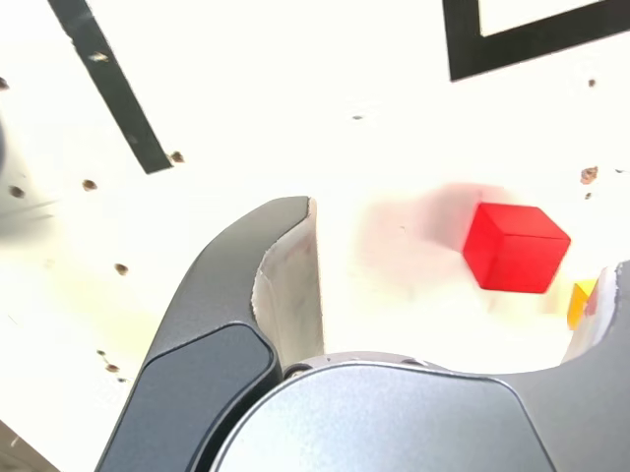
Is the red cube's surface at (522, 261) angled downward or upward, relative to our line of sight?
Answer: downward
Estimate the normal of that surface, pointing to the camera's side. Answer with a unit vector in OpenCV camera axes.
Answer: x=-0.02, y=0.51, z=-0.86
